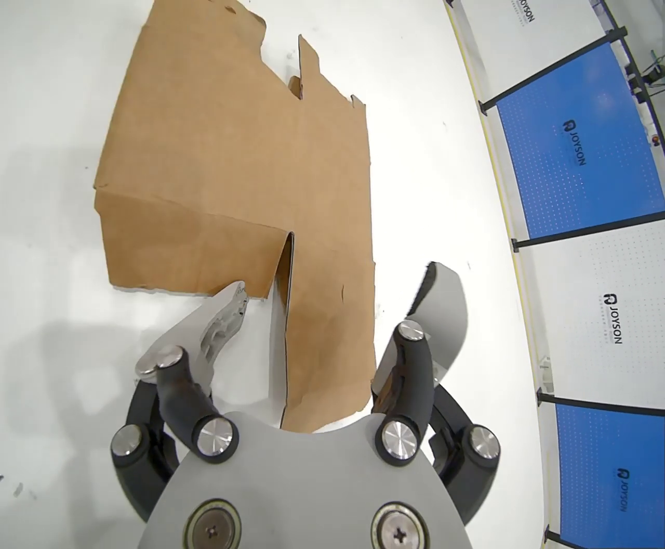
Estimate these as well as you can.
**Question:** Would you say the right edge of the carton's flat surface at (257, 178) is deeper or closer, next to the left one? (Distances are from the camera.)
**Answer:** deeper

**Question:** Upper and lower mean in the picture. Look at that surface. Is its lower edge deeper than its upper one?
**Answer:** no

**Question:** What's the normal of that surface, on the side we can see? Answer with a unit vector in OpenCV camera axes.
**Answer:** [0.65, -0.10, -0.75]

